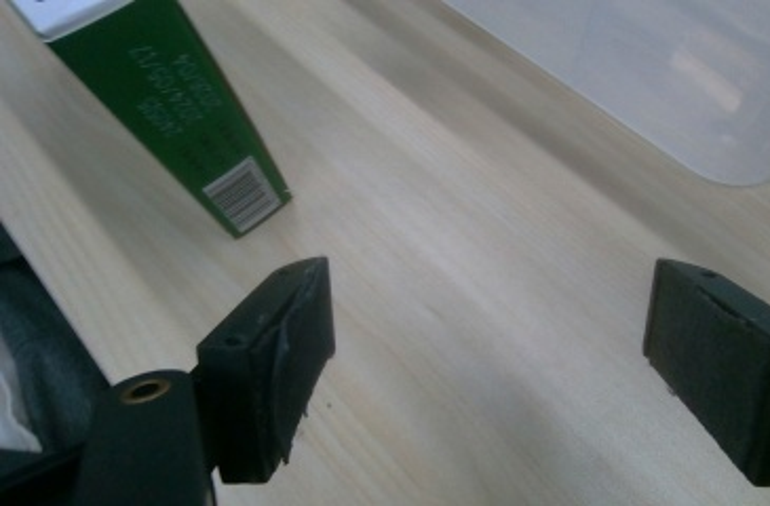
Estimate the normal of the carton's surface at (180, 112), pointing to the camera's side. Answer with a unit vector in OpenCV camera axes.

(0.64, 0.67, -0.38)

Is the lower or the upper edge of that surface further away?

lower

